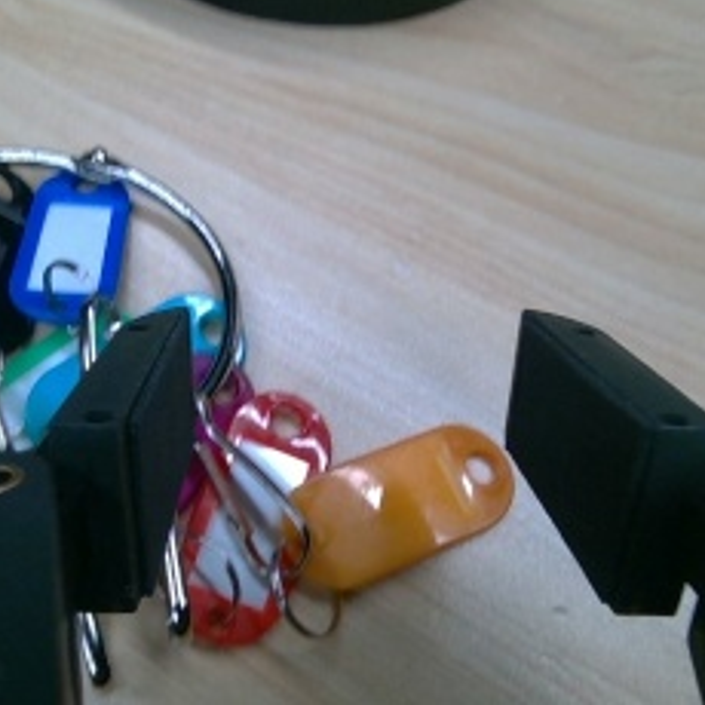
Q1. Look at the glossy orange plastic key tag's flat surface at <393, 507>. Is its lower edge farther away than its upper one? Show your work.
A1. Normal (right, down, forward): [0.22, -0.42, -0.88]
Result: nope

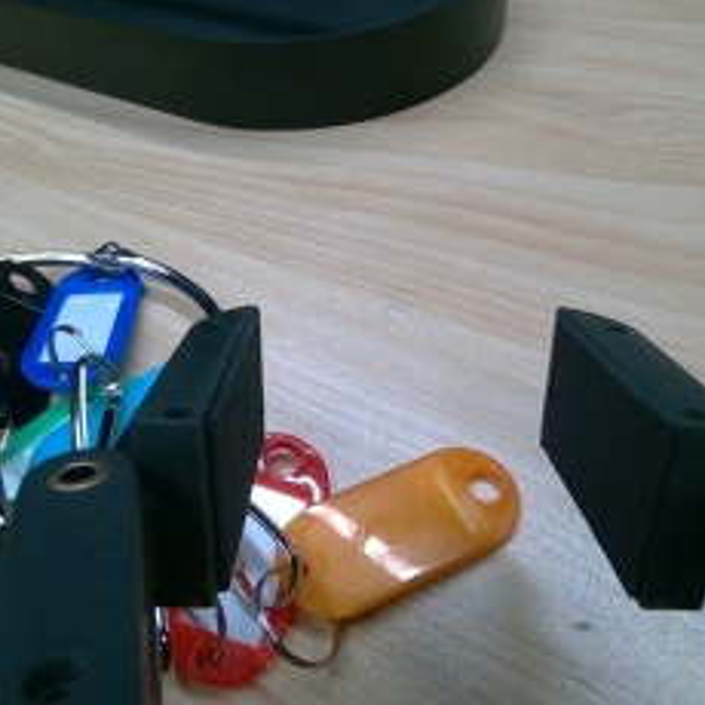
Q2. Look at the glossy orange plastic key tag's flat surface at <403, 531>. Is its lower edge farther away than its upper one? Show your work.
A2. Normal (right, down, forward): [0.03, -0.61, -0.79]
Result: nope

